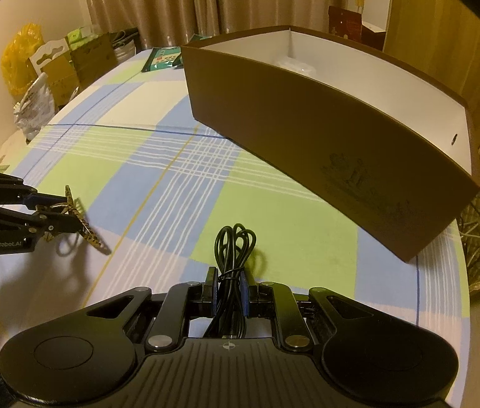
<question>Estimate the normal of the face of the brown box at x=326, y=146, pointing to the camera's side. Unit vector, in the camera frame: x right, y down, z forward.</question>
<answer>x=-0.72, y=0.57, z=-0.40</answer>
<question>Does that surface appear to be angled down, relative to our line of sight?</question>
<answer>Yep.</answer>
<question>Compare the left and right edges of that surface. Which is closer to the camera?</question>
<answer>Right.</answer>
